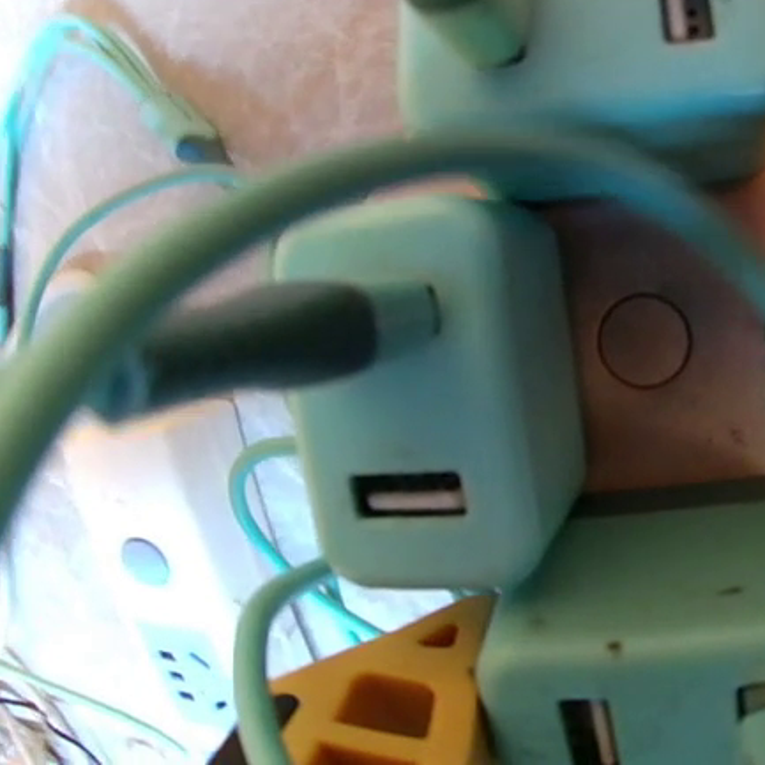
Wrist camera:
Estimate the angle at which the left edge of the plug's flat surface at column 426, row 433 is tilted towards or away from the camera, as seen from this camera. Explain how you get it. Normal (right, down, forward): x=-0.33, y=0.09, z=-0.94
Result: 16° away from the camera
